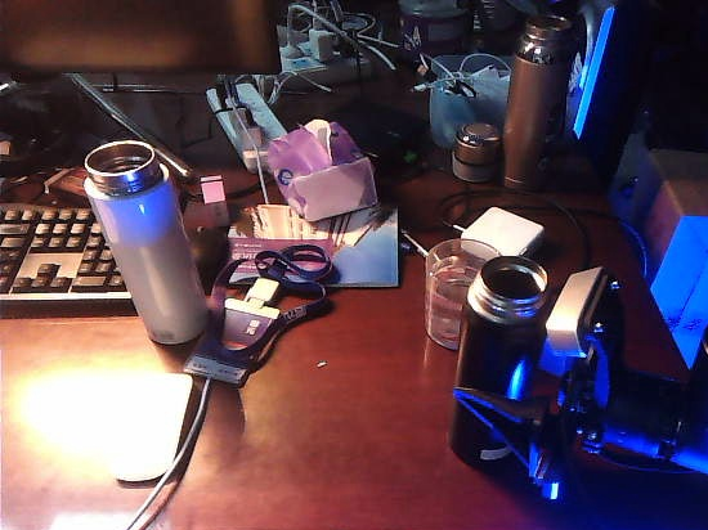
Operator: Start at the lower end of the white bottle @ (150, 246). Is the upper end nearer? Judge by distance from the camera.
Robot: yes
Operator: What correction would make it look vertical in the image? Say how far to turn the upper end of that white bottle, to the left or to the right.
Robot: turn it 19° to the right
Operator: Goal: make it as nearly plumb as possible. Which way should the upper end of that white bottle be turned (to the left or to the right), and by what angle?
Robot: turn it 1° to the left
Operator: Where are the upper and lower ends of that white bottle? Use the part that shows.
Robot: (113, 141) and (184, 342)
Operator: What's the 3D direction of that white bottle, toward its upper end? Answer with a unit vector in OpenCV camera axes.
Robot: [-0.04, -0.79, -0.62]
